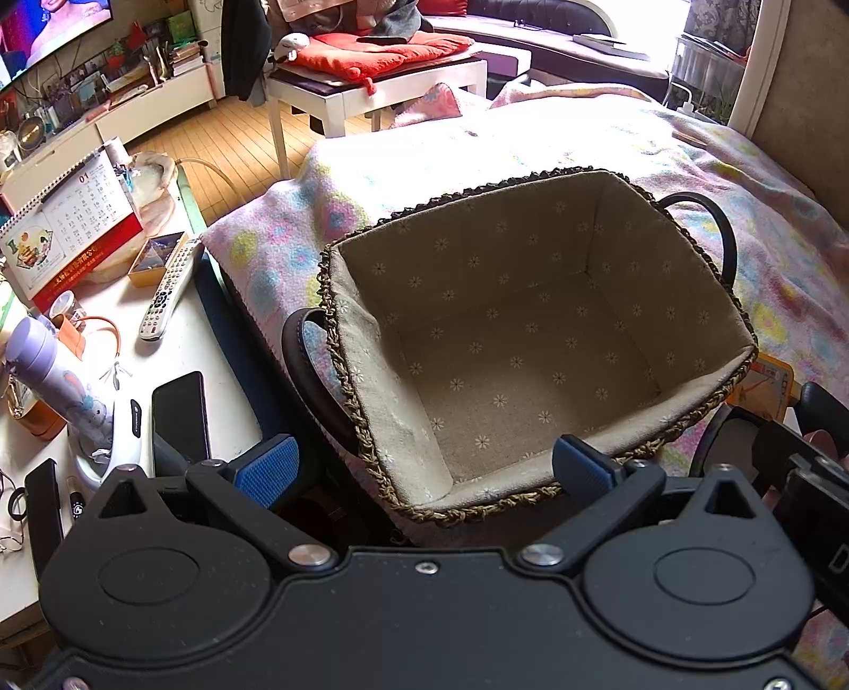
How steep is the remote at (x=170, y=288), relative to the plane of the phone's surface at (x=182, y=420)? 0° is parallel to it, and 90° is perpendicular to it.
7°.
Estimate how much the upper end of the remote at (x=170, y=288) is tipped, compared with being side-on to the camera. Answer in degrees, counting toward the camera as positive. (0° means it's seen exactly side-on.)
-25
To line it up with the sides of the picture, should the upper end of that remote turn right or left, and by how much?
Turn it 26° left.
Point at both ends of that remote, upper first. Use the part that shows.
(x=197, y=237) and (x=146, y=341)
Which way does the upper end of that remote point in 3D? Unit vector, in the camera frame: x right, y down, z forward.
[0.13, -0.87, 0.48]
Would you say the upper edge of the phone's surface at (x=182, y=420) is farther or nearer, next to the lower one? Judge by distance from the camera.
Farther.
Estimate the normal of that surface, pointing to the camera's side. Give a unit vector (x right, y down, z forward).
[-0.04, -0.59, -0.81]
